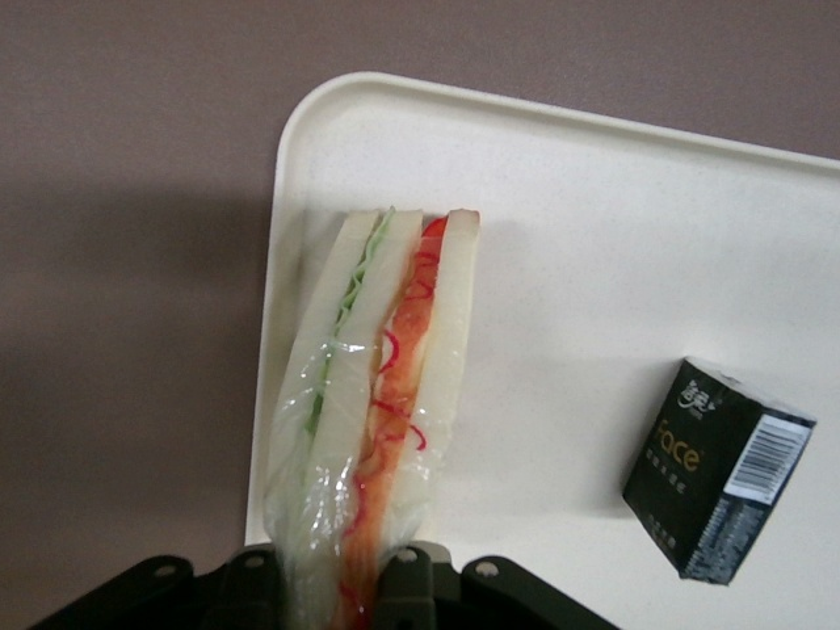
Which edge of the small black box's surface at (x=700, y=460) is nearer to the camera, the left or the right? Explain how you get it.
Normal (right, down, forward): [-0.95, -0.26, -0.16]
Result: Right.
